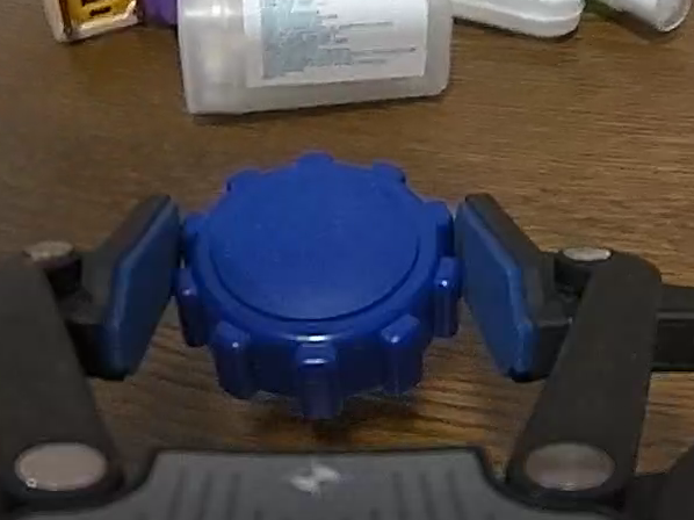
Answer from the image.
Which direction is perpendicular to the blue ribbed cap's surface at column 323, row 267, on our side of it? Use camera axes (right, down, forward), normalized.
x=-0.05, y=-0.60, z=-0.79

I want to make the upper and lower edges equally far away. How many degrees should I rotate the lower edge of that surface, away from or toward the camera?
turn it 37° away from the camera

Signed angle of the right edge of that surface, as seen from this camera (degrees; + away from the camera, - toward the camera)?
-5

